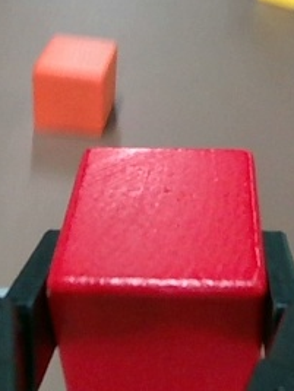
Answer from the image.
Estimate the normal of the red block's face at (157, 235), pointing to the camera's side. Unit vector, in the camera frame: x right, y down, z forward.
x=-0.03, y=-0.70, z=-0.72
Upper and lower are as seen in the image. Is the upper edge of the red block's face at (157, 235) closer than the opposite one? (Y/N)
N
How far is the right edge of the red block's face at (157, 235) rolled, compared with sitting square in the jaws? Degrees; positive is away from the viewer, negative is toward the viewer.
2
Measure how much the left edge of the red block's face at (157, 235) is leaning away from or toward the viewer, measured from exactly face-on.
Away by 2°
